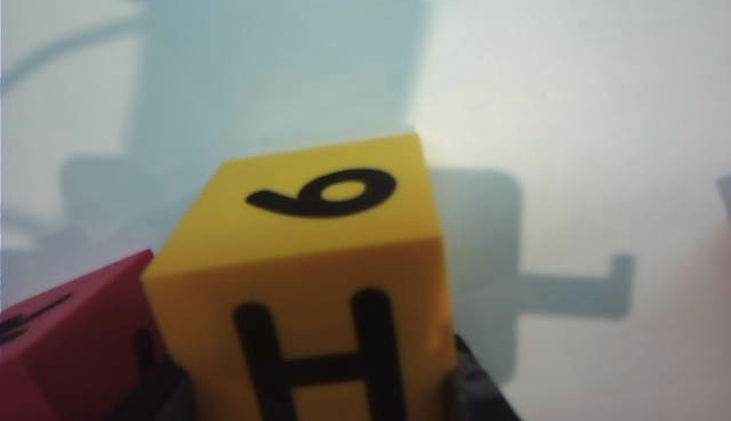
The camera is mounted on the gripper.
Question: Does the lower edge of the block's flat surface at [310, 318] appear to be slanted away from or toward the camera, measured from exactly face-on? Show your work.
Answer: Normal (right, down, forward): (0.02, 0.40, -0.92)
Result: away from the camera

